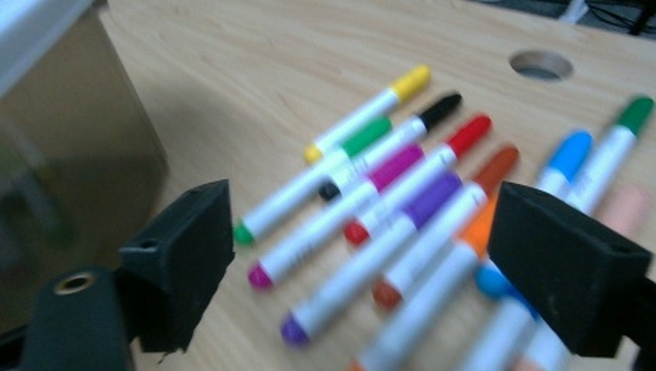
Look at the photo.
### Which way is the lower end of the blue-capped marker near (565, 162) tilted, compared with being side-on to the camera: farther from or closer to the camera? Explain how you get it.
Ends: lower (545, 192); upper (586, 131)
Axis, upper to lower (right, down, forward): x=-0.67, y=0.62, z=-0.40
Result: closer to the camera

